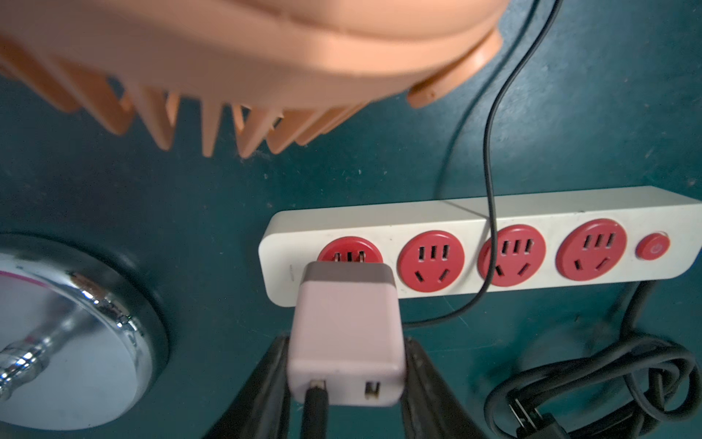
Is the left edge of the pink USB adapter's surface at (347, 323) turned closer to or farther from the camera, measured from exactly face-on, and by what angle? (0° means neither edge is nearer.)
closer to the camera by 1°

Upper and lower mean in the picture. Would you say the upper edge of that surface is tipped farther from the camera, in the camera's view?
yes

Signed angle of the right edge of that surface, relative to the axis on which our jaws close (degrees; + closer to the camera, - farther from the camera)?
-1

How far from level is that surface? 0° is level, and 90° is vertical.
73°

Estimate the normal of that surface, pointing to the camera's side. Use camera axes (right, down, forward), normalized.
[0.03, -0.74, -0.67]

